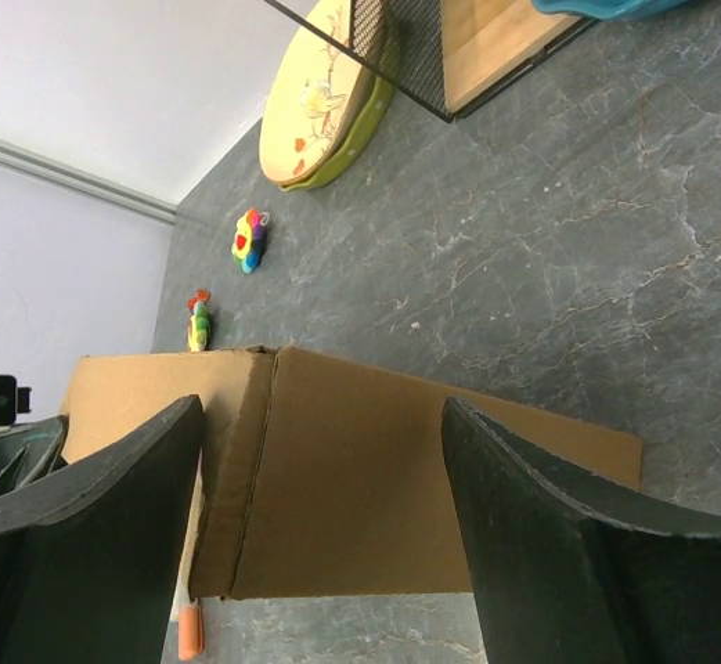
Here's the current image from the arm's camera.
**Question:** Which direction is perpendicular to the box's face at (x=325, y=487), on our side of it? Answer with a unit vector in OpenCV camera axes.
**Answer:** [0.60, -0.10, -0.80]

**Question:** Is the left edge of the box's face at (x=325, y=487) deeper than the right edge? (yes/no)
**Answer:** no

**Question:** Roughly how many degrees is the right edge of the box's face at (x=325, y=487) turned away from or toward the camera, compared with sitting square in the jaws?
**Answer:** 34 degrees away

